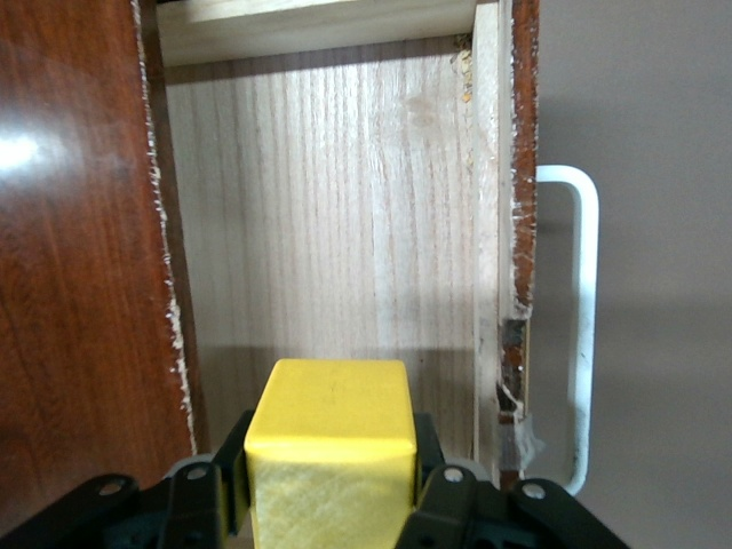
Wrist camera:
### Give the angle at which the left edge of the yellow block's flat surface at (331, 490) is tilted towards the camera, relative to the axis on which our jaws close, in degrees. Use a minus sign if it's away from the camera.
-2

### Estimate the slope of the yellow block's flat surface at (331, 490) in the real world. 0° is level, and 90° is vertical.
10 degrees

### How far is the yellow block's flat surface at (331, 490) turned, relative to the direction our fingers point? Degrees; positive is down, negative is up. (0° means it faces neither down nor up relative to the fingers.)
7

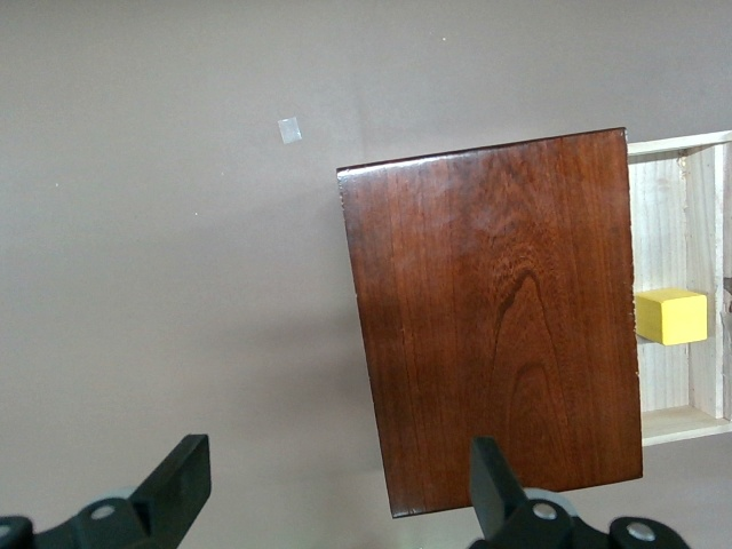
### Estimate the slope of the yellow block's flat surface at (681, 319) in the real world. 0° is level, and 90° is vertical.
1 degree

